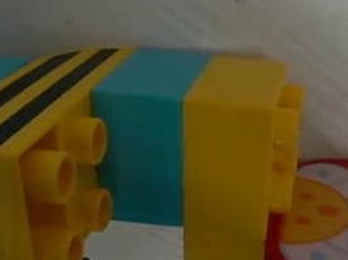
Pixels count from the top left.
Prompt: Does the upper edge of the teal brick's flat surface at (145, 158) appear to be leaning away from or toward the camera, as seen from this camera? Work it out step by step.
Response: Normal (right, down, forward): [-0.17, 0.36, -0.92]
Result: Toward.

